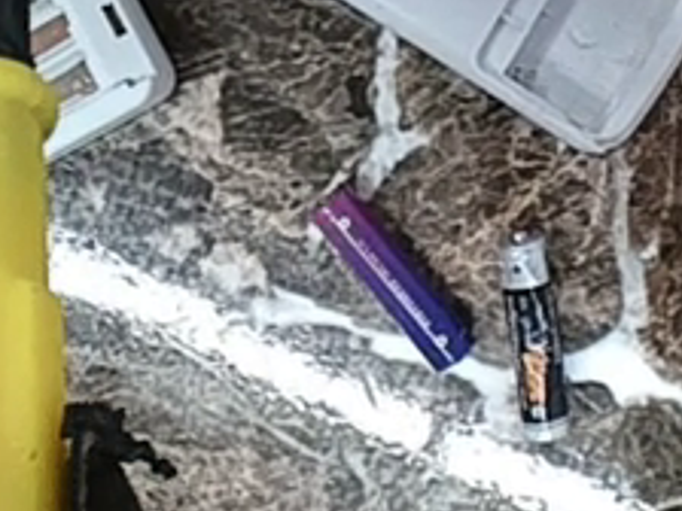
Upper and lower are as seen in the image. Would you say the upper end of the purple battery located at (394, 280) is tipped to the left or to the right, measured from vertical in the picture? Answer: To the left
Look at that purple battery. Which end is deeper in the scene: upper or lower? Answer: The lower end
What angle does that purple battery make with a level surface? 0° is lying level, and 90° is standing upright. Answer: 0 deg
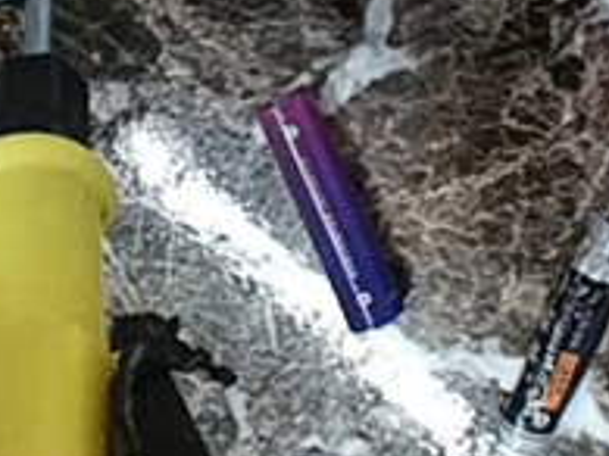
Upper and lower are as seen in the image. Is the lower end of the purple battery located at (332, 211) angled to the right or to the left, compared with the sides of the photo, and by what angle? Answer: 24 deg to the right
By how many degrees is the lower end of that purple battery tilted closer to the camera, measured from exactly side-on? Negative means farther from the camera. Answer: -8
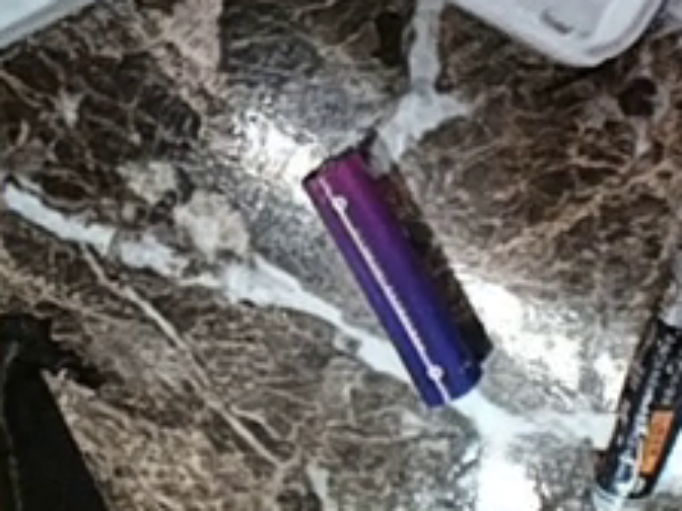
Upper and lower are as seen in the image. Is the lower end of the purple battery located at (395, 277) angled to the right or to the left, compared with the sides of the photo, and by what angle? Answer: 29 deg to the right
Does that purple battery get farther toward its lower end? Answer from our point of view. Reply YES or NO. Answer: YES
